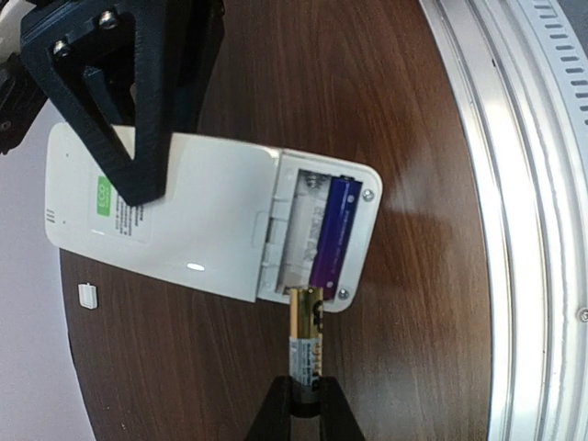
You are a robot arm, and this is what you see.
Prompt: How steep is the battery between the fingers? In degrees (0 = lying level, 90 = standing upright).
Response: 8°

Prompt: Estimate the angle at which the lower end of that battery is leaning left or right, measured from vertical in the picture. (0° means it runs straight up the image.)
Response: Left by 1°

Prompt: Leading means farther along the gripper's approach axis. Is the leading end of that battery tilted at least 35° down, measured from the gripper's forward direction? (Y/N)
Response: N

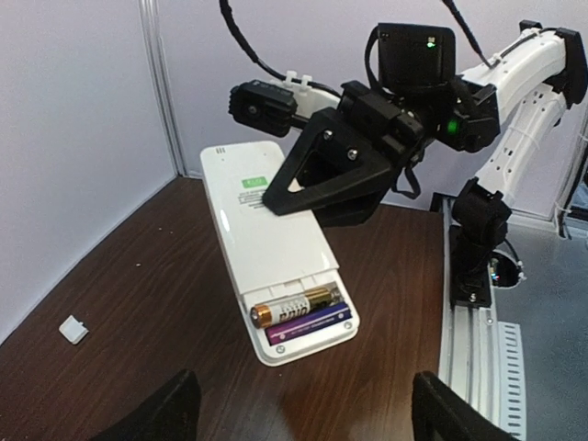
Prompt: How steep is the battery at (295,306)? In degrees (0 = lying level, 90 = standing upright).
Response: 14°

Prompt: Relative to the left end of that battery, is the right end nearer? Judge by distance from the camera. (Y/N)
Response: N

